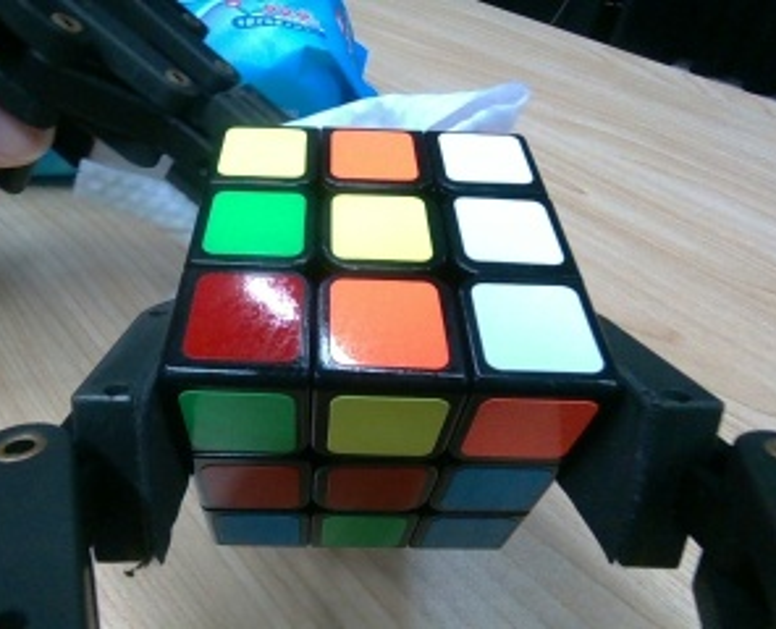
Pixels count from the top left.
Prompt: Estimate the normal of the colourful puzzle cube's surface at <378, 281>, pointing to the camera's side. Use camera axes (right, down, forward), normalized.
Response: (0.15, -0.59, -0.80)

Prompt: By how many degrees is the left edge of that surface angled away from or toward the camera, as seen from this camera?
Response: 10 degrees toward

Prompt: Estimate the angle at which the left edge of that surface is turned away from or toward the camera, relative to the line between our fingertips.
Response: 1 degree toward

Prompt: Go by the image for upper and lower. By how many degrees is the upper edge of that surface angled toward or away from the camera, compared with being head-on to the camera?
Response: 40 degrees away

